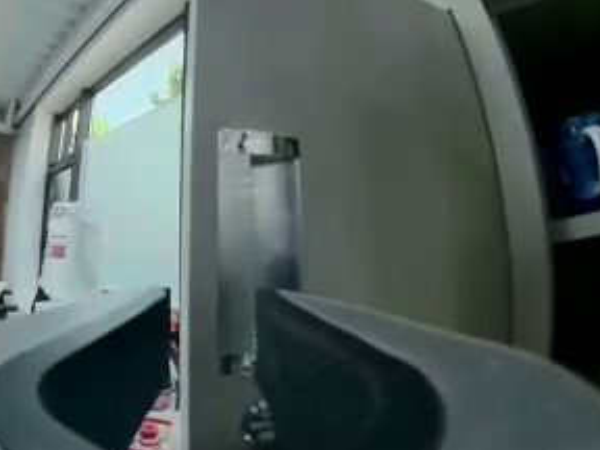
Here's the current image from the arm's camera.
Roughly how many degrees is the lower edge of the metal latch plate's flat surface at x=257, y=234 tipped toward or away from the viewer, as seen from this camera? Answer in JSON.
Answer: {"direction": "none", "degrees": 0}
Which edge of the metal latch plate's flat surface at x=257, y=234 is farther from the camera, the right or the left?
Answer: Right.
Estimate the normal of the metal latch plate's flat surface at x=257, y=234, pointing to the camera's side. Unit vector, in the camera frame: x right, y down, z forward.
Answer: (0.55, -0.03, -0.84)
